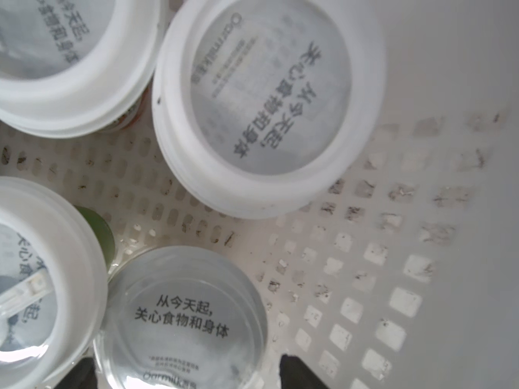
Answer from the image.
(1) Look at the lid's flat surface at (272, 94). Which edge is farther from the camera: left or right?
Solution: Right
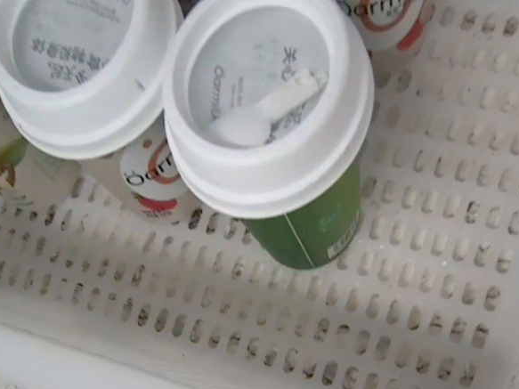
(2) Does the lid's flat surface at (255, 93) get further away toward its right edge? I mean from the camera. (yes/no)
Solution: No
